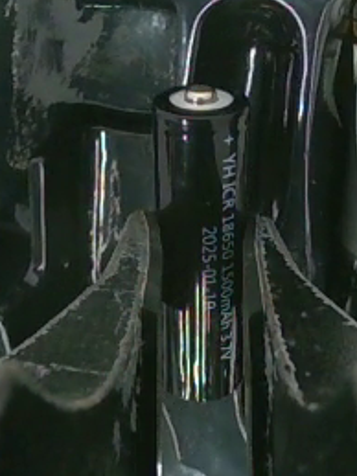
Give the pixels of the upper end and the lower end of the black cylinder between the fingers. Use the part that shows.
203,85 and 201,399

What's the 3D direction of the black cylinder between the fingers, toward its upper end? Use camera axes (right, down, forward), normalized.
[-0.01, -0.87, -0.50]

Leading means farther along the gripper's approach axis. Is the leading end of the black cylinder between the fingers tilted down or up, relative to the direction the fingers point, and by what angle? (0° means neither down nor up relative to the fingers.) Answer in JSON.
{"direction": "up", "degrees": 62}

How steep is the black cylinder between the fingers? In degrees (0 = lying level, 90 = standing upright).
2°

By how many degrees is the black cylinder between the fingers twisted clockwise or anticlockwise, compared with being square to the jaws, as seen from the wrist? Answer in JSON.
{"direction": "clockwise", "degrees": 1}

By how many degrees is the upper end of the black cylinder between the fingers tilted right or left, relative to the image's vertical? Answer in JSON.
{"direction": "none", "degrees": 0}

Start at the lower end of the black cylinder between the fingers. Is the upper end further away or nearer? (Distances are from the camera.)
nearer

